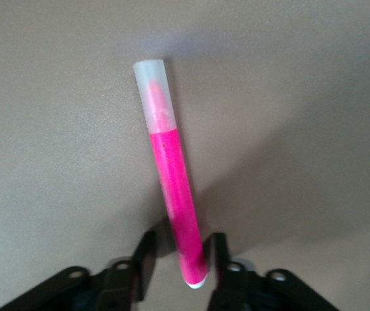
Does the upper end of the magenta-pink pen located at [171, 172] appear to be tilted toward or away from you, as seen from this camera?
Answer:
toward
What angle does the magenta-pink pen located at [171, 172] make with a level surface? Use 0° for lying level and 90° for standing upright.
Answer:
3 degrees
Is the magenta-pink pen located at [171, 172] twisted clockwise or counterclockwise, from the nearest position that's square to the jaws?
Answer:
CCW
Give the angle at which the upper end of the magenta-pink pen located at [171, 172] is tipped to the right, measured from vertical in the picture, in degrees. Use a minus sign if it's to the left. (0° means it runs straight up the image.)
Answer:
-13
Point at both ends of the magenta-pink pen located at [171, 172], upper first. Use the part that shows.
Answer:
[147, 60] and [197, 288]
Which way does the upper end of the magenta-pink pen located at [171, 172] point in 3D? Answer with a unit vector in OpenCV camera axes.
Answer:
(-0.20, -0.96, -0.18)
